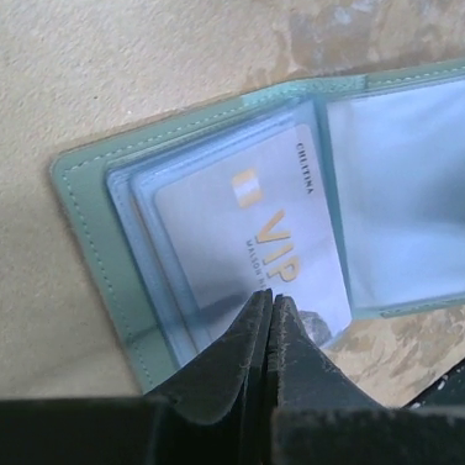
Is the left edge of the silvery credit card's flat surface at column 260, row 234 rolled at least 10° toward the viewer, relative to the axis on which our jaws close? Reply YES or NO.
YES
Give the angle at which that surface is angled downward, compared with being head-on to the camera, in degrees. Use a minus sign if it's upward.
19
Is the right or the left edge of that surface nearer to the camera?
Left.
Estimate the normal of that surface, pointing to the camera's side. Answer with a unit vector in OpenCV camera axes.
x=0.43, y=0.28, z=-0.86
